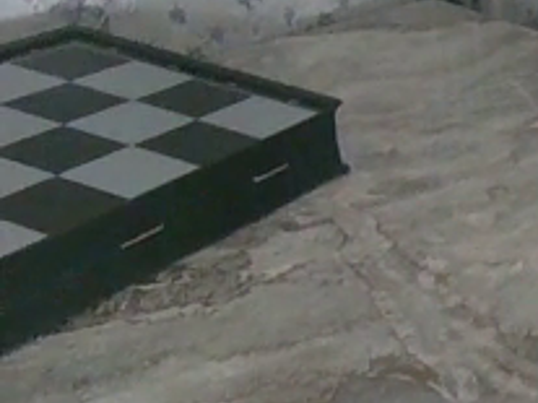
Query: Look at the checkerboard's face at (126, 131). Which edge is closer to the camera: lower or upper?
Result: lower
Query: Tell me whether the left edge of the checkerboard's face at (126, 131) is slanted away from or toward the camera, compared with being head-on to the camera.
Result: away
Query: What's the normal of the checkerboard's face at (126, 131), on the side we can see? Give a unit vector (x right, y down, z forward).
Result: (-0.12, -0.88, -0.45)
